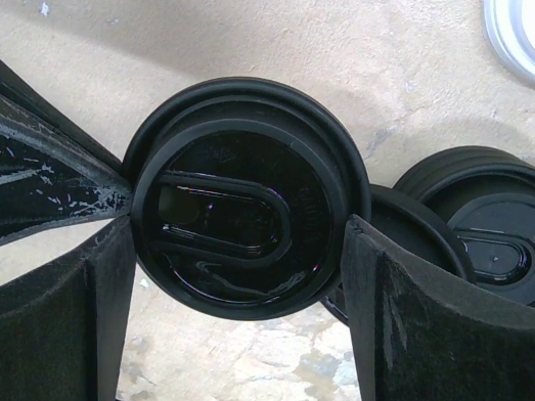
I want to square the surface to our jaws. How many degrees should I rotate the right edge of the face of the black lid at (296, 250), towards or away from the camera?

Turn it away from the camera by 8°.

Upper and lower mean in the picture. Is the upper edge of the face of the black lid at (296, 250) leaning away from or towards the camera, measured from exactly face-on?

Towards the camera.

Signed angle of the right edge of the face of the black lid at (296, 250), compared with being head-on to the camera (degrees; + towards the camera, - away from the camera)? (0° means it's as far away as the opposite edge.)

1

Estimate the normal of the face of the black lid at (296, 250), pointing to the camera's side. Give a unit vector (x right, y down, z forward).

[-0.08, 0.32, -0.95]

